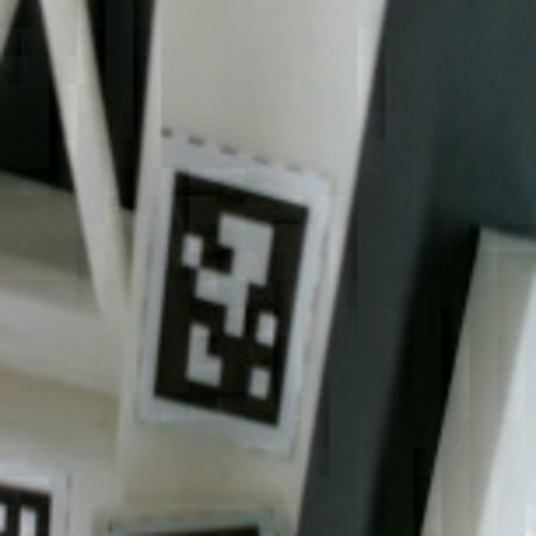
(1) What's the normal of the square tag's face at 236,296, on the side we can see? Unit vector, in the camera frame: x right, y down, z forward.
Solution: [0.14, 0.24, -0.96]
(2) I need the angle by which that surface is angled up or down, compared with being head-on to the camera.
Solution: down by 15°
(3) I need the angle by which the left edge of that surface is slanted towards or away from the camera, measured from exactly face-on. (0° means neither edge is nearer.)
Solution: towards the camera by 5°
